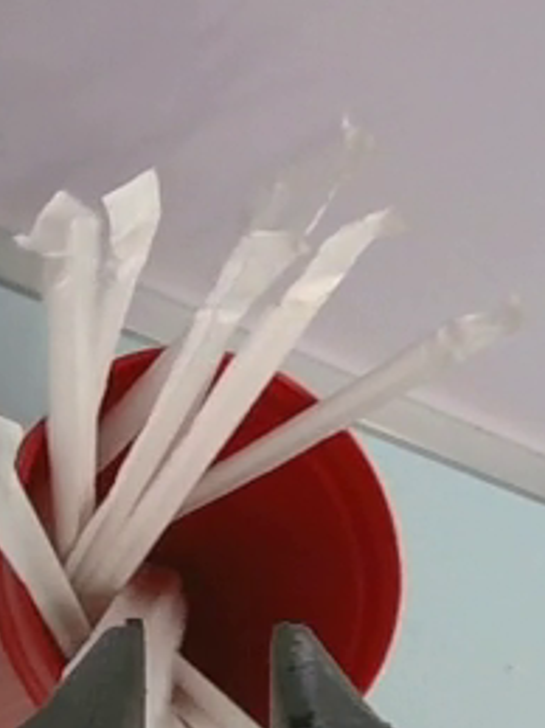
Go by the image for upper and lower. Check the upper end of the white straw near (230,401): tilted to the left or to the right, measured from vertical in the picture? To the right.
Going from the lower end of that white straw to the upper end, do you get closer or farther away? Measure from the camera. Closer.
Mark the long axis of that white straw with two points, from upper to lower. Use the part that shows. (374,198) and (91,598)
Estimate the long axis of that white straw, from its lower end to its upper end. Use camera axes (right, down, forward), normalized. (0.53, -0.73, -0.43)
